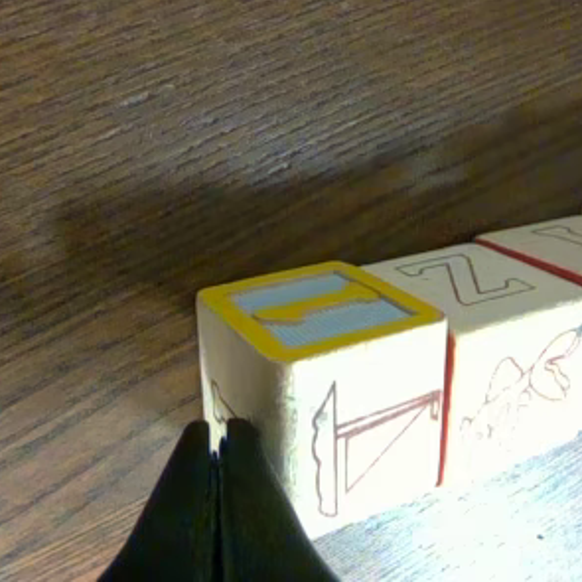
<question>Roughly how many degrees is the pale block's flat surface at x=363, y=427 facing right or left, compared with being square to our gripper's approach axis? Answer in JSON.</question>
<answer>{"direction": "right", "degrees": 22}</answer>
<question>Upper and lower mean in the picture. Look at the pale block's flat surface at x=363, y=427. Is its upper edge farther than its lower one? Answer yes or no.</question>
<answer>no</answer>
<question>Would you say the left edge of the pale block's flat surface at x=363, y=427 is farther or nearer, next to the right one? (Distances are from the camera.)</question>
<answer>nearer</answer>
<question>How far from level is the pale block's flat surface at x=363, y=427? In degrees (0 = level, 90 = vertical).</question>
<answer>1 degree</answer>
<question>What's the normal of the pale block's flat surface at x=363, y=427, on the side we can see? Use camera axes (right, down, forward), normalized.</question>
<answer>(0.46, 0.33, -0.82)</answer>
